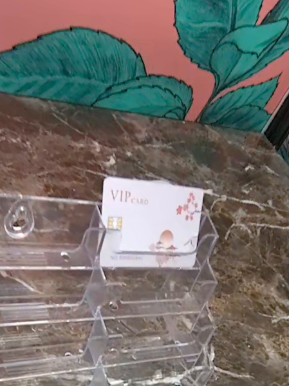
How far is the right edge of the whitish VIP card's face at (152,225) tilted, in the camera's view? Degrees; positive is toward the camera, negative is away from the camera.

-34

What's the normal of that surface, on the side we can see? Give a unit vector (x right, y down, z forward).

x=0.55, y=0.03, z=-0.84

